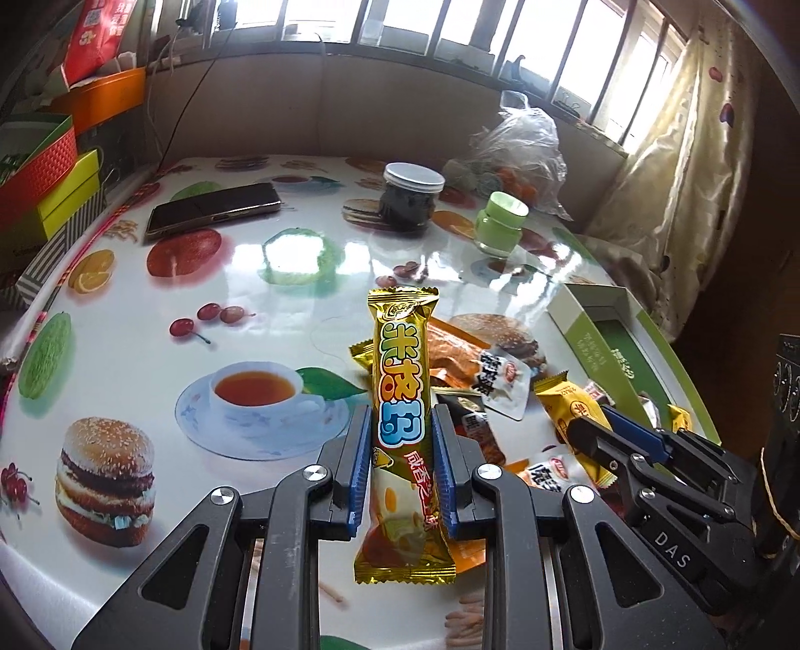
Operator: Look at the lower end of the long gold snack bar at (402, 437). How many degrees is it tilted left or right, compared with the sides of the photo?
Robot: Right by 1°.
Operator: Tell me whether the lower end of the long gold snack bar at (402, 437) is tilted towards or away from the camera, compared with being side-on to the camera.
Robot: Towards the camera.
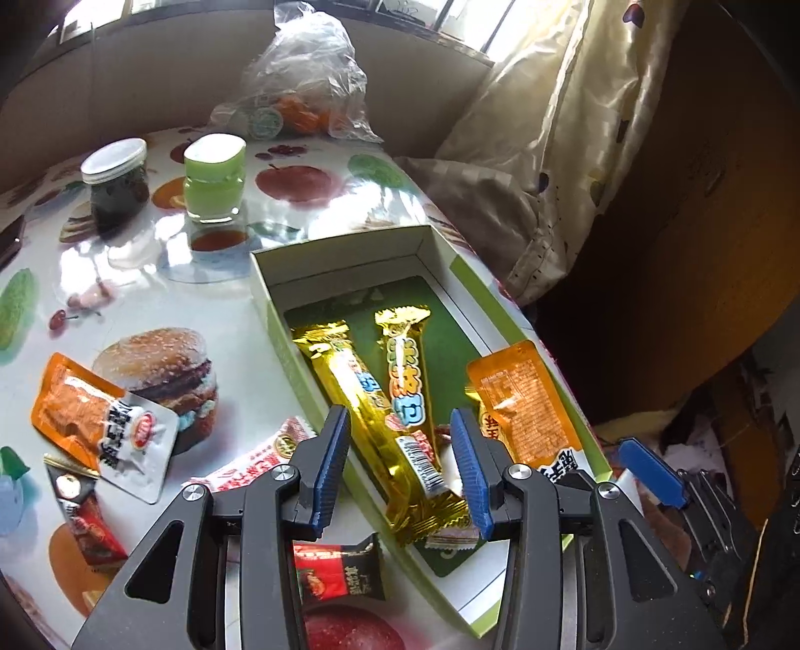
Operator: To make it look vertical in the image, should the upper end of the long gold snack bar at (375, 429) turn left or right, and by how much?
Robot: Turn it right by 31°.
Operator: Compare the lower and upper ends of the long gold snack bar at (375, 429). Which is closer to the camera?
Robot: The lower end.
